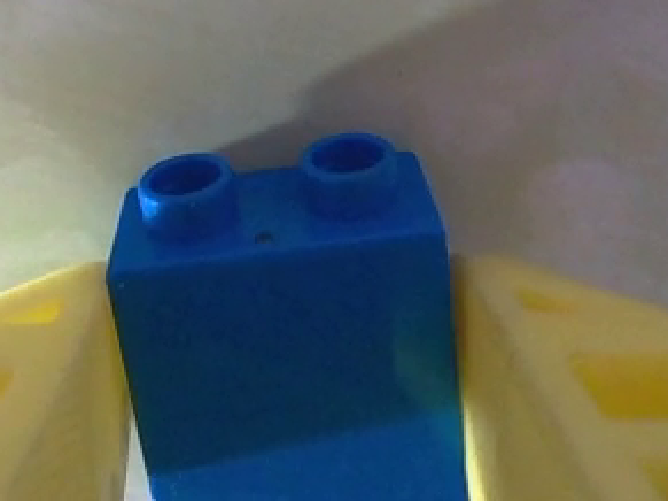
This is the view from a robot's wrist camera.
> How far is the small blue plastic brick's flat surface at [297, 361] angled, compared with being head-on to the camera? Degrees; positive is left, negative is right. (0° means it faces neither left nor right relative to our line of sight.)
-5
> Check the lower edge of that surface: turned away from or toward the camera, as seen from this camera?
away
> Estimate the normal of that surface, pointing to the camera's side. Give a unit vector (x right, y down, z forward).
x=0.10, y=0.52, z=-0.85
